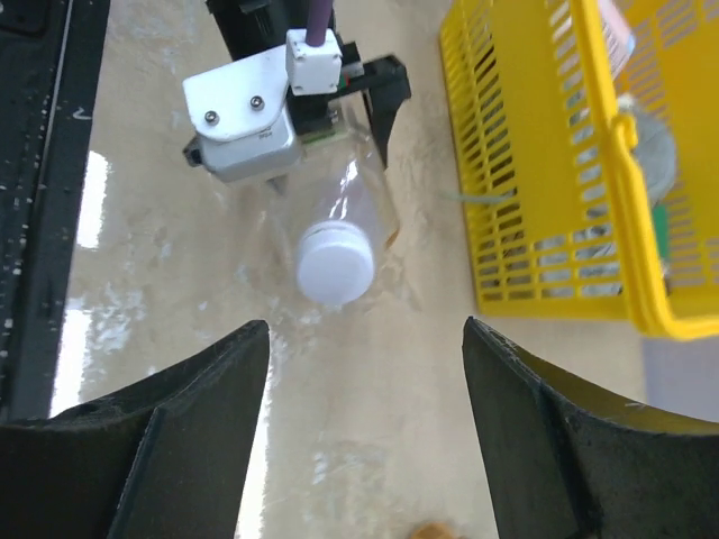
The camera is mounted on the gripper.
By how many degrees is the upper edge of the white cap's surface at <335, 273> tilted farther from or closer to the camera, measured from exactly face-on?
35 degrees closer to the camera
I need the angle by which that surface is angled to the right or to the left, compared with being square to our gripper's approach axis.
7 degrees to the right
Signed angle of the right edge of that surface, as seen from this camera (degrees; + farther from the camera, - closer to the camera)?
4
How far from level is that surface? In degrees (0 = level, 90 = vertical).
48 degrees
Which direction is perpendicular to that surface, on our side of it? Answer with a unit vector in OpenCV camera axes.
x=0.09, y=0.57, z=-0.82
